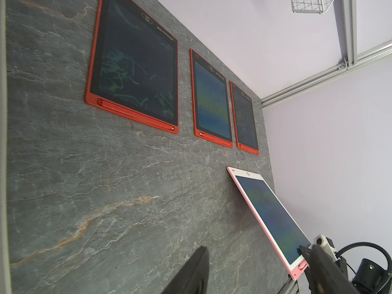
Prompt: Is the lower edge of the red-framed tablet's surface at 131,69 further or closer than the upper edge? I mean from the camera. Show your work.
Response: Normal (right, down, forward): [0.68, -0.27, -0.69]
Result: Closer.

